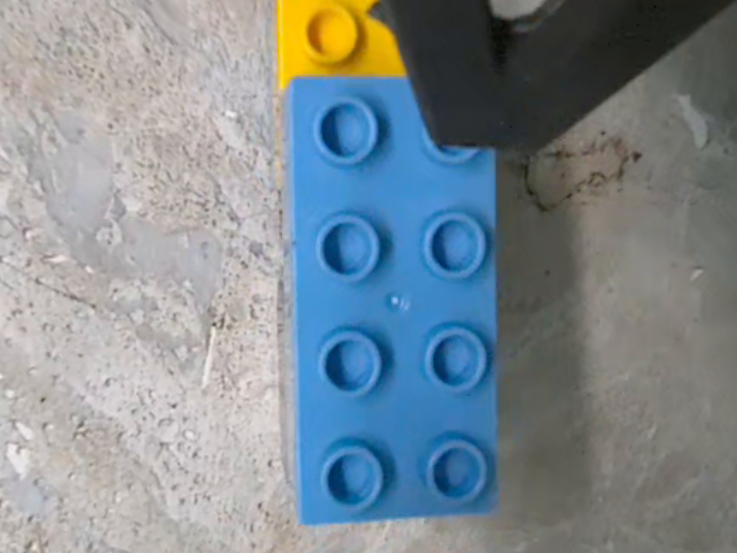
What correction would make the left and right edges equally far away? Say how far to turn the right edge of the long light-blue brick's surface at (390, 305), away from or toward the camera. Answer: Turn it 8° toward the camera.
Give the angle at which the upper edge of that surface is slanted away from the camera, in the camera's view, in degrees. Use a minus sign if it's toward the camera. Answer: -5
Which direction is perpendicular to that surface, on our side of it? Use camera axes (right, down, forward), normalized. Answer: [0.11, 0.06, -0.99]
